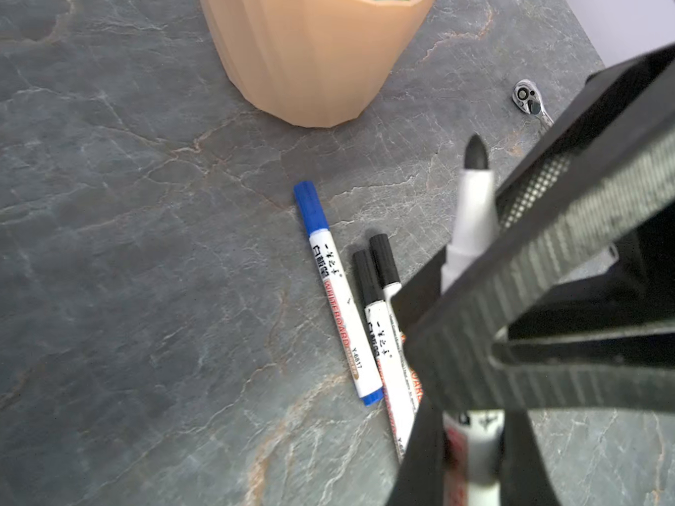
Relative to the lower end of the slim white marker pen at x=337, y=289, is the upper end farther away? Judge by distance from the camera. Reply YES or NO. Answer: YES
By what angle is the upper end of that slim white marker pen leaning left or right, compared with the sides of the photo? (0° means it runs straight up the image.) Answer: left by 18 degrees
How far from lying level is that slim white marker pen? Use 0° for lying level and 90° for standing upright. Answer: 0 degrees
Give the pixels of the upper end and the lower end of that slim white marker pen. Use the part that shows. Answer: x=302, y=181 and x=373, y=403
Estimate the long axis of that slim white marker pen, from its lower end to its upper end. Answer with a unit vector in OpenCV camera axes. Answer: [-0.32, -0.91, 0.25]
